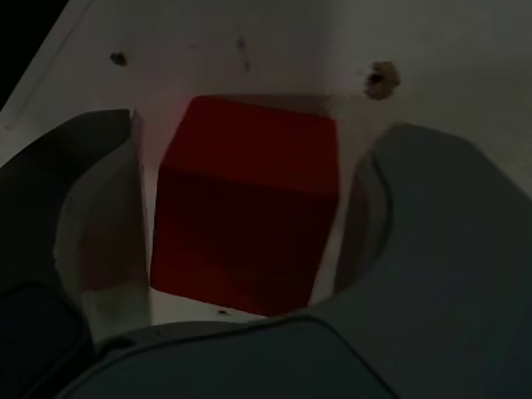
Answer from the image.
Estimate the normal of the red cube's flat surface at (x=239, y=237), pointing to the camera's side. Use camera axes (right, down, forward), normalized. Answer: [-0.07, 0.41, -0.91]
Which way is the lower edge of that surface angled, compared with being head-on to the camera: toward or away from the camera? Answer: Away from the camera
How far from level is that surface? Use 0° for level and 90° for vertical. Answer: 10°
